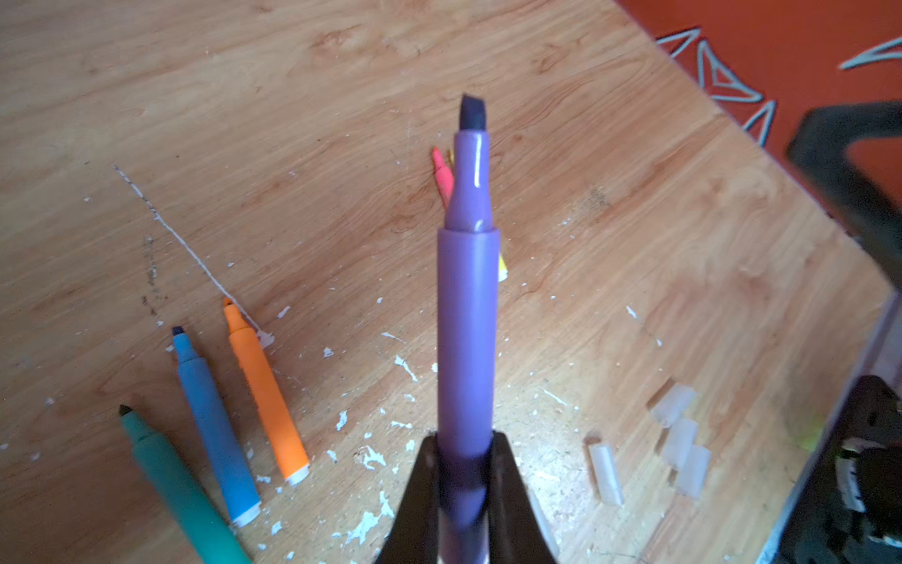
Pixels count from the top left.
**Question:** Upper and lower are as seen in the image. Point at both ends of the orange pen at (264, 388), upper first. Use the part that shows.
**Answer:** (227, 298) and (302, 480)

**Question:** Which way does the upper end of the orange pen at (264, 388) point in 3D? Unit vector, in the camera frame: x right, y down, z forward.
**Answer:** x=-0.51, y=-0.84, z=0.19

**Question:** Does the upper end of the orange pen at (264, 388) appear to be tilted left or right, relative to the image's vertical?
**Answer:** left

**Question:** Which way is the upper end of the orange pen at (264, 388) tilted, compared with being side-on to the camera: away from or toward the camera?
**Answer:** away from the camera

